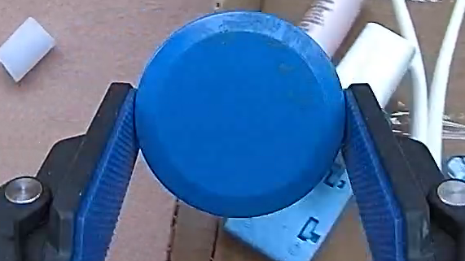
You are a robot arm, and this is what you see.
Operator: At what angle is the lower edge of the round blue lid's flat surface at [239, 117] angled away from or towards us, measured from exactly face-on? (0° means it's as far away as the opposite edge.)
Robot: Away by 5°
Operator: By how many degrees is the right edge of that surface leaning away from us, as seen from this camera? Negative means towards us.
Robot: -2
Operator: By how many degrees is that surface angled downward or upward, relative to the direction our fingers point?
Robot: Up by 27°
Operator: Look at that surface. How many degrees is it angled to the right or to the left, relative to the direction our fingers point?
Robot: Left by 3°
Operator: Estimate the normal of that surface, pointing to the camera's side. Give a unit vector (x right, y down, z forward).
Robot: x=-0.05, y=0.11, z=-0.99
